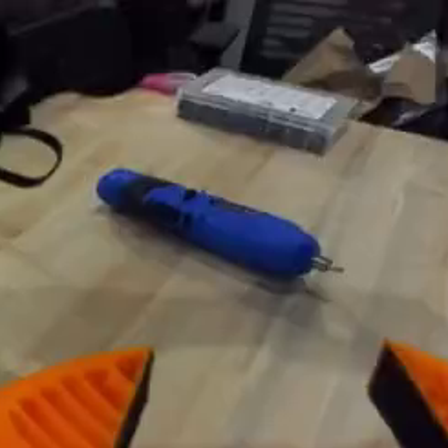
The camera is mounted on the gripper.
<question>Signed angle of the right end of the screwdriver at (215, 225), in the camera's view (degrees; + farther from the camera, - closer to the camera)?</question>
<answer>-22</answer>
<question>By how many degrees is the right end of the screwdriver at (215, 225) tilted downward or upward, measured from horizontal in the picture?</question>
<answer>down by 22°</answer>
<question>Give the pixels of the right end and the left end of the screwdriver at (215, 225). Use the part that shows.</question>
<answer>(338, 274) and (99, 179)</answer>
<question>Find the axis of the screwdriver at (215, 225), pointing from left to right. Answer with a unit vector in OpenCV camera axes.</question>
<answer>x=0.86, y=0.36, z=-0.36</answer>
